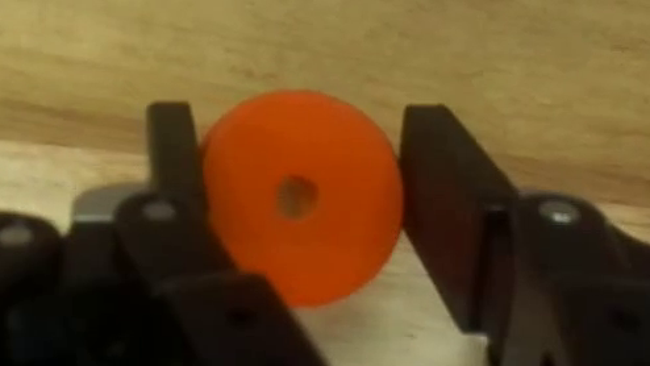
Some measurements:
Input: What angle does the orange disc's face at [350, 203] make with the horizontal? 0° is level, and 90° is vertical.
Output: 1 degree
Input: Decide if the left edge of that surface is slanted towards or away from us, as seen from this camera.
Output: Towards us
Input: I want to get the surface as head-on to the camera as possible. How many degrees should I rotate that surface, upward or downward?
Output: 0 degrees
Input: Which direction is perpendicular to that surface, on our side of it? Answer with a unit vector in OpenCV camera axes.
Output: [0.19, -0.02, -0.98]
